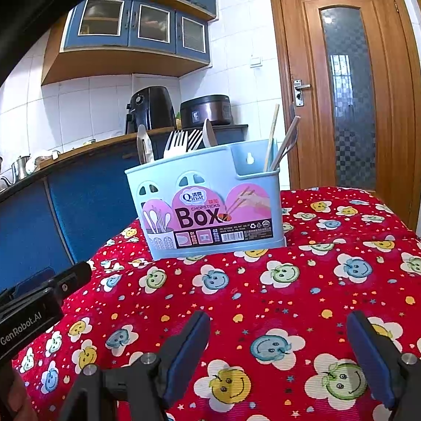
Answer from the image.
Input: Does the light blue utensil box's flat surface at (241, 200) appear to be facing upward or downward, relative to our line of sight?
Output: downward
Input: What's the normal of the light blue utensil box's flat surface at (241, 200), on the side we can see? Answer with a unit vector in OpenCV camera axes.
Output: (-0.18, 0.33, -0.92)
